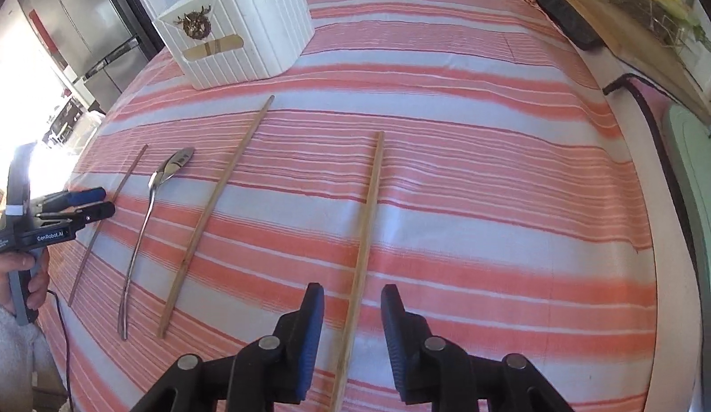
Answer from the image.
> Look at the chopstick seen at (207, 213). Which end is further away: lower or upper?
upper
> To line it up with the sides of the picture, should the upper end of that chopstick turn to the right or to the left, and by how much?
turn it 25° left
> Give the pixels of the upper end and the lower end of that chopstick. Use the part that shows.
(274, 95) and (160, 338)
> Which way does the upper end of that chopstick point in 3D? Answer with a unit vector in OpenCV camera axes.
[0.28, -0.87, 0.41]
